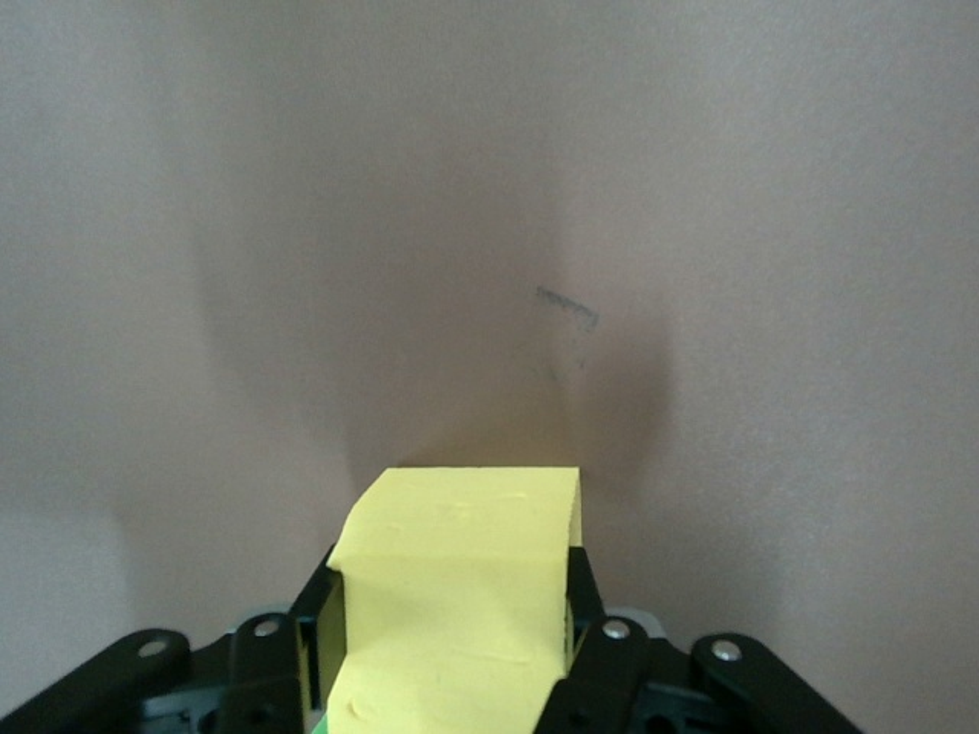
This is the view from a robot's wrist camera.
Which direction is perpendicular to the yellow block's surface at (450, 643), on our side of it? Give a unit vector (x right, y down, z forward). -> (-0.17, 0.03, -0.99)
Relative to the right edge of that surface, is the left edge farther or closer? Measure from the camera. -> farther
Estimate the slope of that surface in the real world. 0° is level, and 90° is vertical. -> 8°
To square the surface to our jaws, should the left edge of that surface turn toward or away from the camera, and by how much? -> turn it 9° toward the camera
